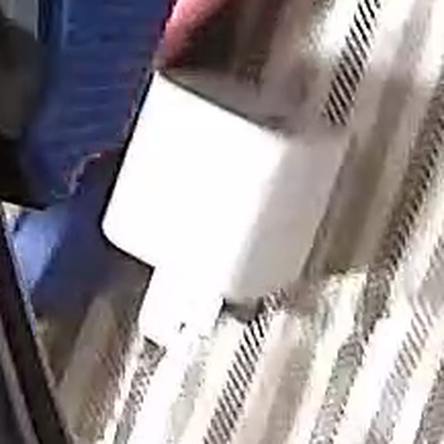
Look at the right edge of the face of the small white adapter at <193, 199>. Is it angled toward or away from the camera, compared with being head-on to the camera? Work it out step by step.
Normal (right, down, forward): [-0.39, 0.15, -0.91]
Result: Toward.
